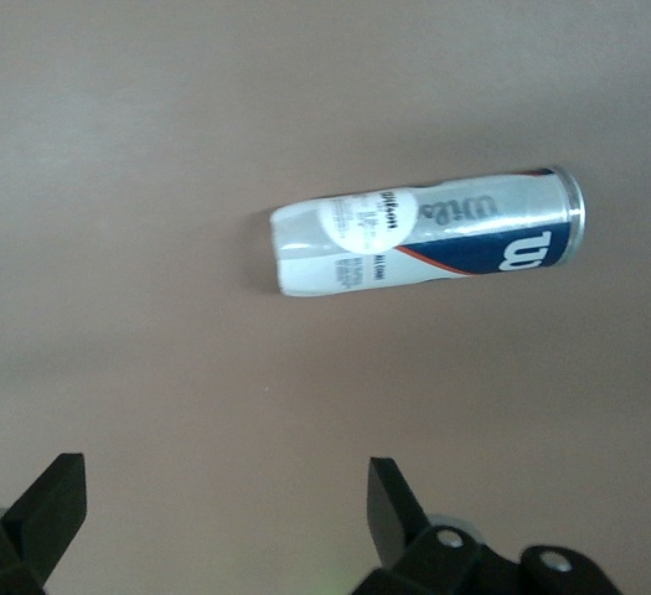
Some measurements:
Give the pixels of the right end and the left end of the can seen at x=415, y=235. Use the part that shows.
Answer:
x=584, y=210 and x=275, y=255
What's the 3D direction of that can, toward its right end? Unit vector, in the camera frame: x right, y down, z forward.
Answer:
x=0.99, y=-0.14, z=0.07
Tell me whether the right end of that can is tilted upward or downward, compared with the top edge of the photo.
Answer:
up
